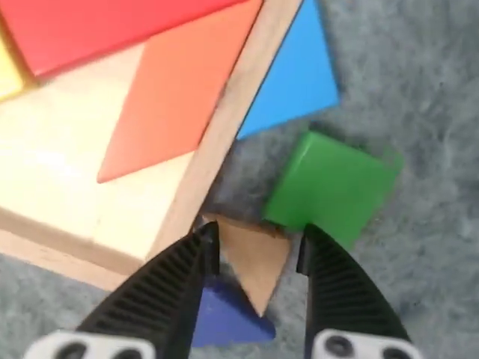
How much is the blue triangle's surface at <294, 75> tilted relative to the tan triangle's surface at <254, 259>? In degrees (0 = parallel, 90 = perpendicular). 3 degrees
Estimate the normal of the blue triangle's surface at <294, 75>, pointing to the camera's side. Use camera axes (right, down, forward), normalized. [0.00, 0.30, -0.96]
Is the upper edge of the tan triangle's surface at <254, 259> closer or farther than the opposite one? Closer
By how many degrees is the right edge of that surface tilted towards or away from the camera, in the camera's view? 0 degrees
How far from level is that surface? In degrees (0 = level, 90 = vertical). 5 degrees
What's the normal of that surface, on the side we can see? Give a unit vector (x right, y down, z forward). [-0.04, 0.30, -0.95]
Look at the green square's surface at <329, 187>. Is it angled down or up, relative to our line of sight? Down
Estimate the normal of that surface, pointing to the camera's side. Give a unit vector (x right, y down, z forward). [0.02, 0.30, -0.95]
